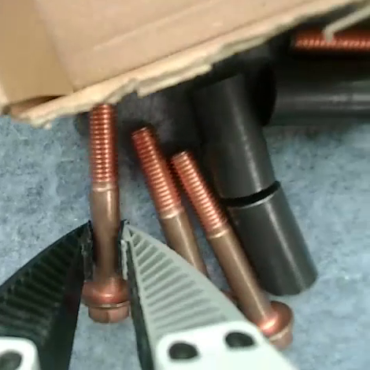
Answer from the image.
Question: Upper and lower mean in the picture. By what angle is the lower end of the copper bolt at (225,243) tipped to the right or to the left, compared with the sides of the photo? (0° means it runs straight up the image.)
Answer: 27 deg right.

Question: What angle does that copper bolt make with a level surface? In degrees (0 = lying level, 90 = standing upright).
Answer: 6 deg.

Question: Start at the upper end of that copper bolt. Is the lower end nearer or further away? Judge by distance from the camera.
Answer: Further away.

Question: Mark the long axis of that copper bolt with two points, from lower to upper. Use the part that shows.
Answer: (280,349) and (178,153)

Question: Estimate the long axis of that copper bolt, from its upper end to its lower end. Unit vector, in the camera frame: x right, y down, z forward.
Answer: [0.45, 0.88, 0.16]

